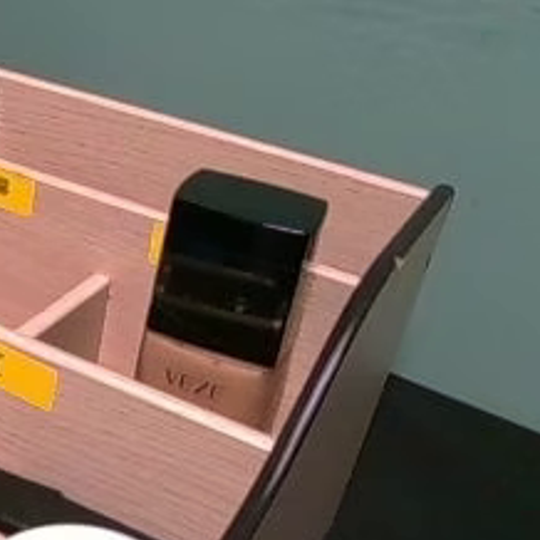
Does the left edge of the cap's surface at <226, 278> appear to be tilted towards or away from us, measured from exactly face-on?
Away from us
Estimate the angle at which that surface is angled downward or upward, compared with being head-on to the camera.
24° downward
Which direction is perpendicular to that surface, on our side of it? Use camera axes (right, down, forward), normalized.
[-0.21, 0.38, -0.90]
